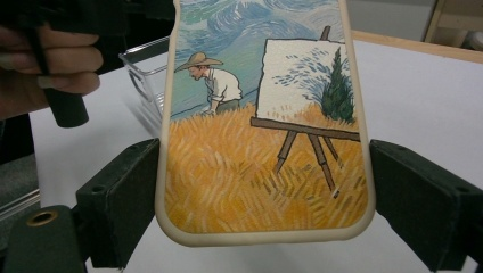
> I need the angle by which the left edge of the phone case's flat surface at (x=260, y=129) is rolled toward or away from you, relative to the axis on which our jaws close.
2 degrees away
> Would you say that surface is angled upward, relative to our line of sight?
yes
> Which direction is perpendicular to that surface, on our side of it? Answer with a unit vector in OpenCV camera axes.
x=-0.02, y=-0.23, z=-0.97
